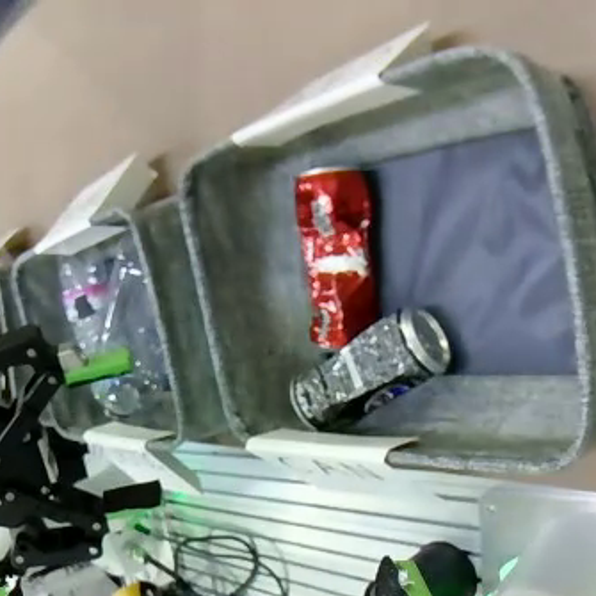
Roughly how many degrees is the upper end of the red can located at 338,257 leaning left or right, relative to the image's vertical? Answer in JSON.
{"direction": "left", "degrees": 5}
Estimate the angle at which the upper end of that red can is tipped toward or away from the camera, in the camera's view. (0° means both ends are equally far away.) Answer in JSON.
{"direction": "toward", "degrees": 4}
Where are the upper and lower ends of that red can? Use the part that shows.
329,167 and 345,347
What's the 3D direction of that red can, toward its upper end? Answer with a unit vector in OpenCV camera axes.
(-0.08, -0.99, -0.13)
